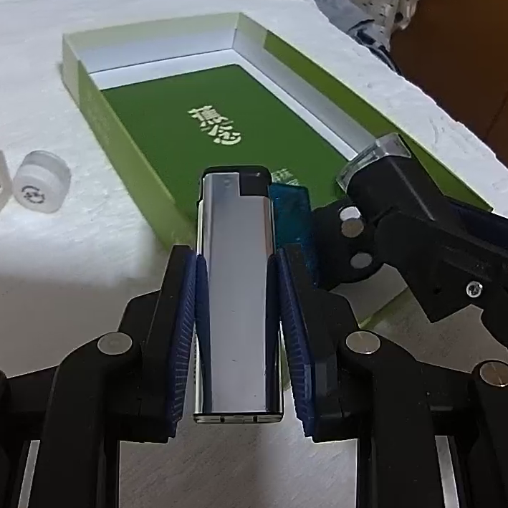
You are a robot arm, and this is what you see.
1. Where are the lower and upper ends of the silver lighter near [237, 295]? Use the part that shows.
[240, 424] and [234, 165]
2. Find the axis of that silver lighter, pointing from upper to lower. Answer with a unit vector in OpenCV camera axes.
(0.04, 0.90, -0.44)
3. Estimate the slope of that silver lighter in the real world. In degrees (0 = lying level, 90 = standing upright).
8 degrees.
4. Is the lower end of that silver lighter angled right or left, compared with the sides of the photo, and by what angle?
1 degree right.
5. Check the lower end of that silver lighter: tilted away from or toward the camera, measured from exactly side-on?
Toward.
